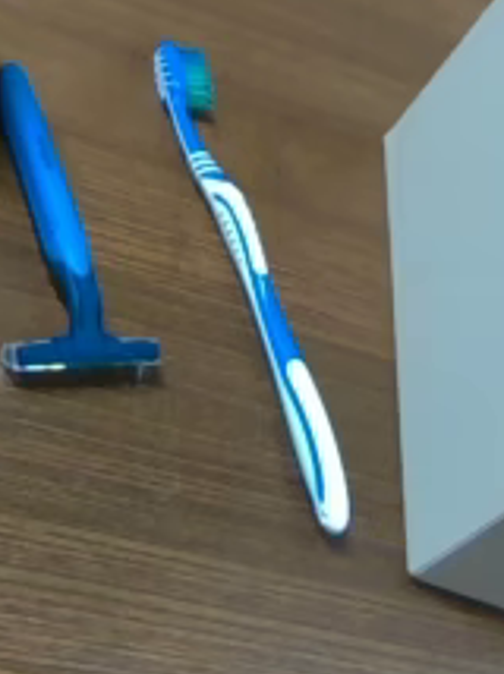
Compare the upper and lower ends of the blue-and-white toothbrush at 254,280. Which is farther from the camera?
The upper end.
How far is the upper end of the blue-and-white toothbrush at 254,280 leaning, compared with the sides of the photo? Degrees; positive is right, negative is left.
-21
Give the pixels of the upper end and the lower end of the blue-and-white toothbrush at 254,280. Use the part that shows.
161,42 and 351,530
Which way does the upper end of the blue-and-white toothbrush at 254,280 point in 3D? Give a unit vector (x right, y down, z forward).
[-0.30, -0.83, 0.47]
